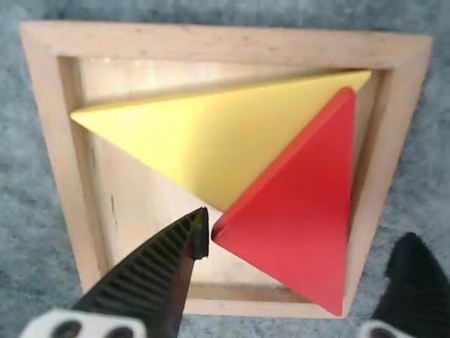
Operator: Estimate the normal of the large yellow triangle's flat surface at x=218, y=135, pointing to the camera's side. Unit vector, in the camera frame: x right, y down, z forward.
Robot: x=-0.02, y=0.46, z=-0.89
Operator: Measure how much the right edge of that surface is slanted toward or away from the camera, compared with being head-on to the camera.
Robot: 3° toward the camera
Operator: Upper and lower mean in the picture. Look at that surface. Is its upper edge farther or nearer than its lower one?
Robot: nearer
